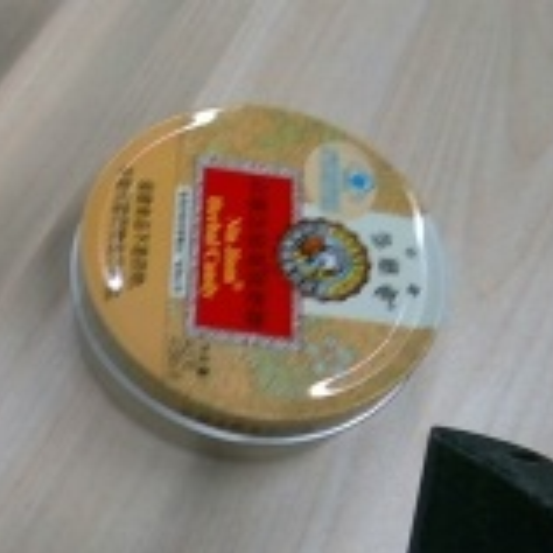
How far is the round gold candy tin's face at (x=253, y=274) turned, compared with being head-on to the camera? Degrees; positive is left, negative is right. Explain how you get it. Normal (right, down, forward): (0.29, -0.51, -0.81)
Result: -18
